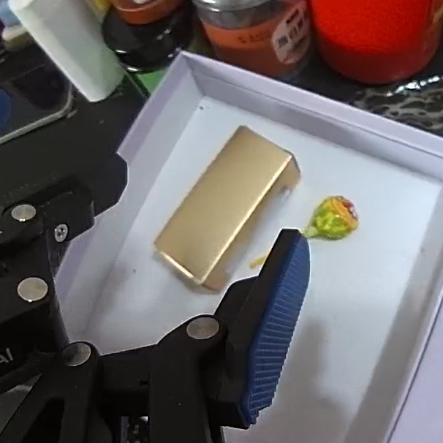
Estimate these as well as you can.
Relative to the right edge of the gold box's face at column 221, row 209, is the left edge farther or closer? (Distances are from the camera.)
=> farther
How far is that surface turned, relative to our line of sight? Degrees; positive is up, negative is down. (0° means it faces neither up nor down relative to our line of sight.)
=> 18
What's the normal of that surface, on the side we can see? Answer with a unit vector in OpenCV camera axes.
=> [-0.31, -0.27, -0.91]
